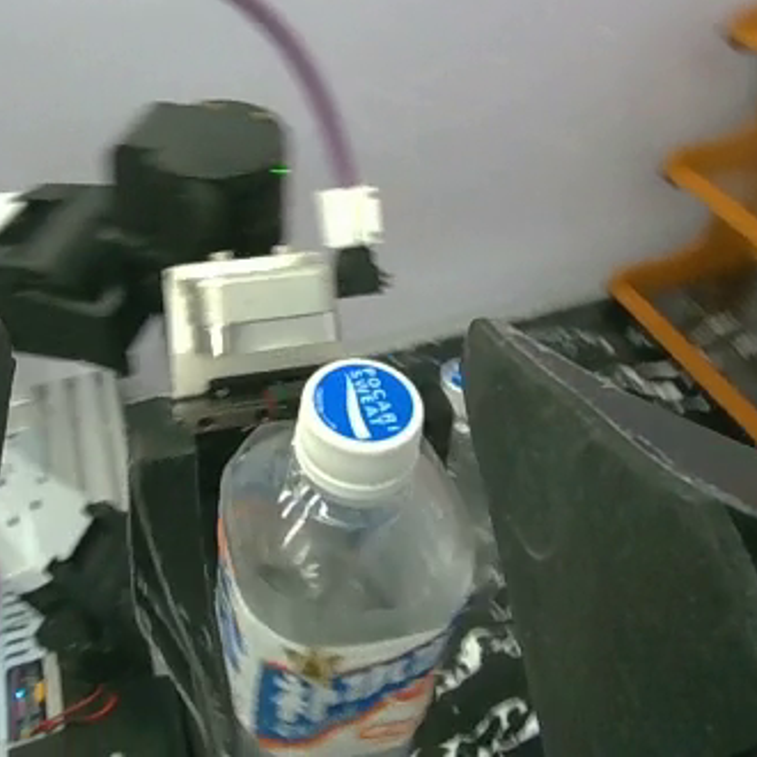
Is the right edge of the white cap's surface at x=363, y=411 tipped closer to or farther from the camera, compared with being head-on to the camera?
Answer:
Farther from the camera
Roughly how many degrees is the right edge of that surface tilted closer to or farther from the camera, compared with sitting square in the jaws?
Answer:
Farther from the camera by 1 deg
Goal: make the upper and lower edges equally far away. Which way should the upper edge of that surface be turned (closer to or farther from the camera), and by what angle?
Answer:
Turn it closer to the camera by 38 deg
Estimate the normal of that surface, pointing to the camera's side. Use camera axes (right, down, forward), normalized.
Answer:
[0.12, -0.64, -0.76]
